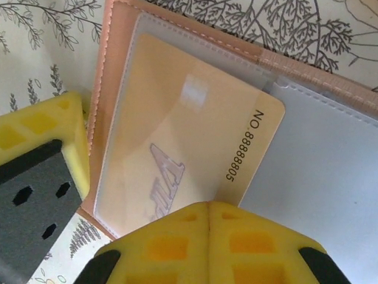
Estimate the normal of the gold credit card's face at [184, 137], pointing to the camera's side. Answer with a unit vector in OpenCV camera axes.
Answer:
(-0.50, 0.29, -0.82)
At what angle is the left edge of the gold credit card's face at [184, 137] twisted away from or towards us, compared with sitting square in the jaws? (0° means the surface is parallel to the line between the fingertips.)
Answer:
away by 27 degrees
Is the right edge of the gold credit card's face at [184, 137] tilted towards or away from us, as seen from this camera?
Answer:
towards
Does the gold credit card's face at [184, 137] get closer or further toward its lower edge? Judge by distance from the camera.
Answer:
further
